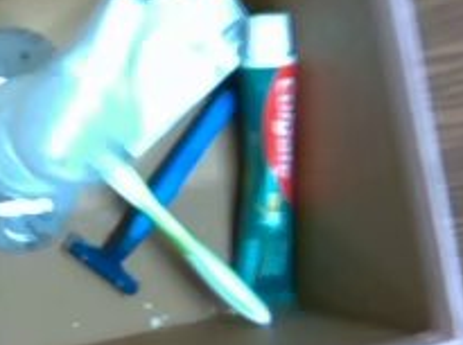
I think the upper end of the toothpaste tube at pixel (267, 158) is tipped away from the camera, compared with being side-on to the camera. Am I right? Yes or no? no
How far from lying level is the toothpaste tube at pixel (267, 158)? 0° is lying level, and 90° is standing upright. 14°
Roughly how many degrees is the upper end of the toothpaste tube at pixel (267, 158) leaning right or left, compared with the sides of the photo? 1° right
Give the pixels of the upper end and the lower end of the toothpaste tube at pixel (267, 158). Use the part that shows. (270, 13) and (264, 300)
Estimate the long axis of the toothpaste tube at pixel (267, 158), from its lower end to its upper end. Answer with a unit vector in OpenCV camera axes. x=0.00, y=-0.97, z=-0.24
